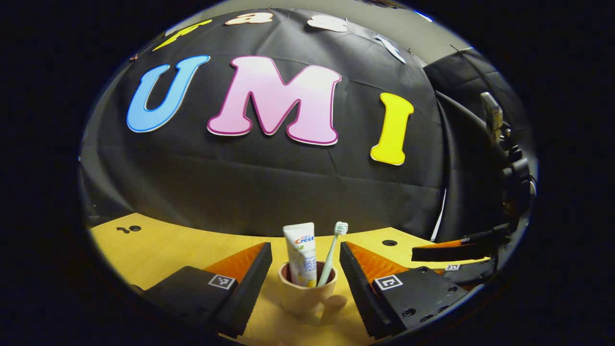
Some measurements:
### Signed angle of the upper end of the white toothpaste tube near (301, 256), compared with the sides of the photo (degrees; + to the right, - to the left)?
-8

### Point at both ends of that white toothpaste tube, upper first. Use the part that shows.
(297, 223) and (305, 287)

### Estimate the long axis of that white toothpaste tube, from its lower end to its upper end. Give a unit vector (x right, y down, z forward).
[-0.09, -0.98, 0.18]

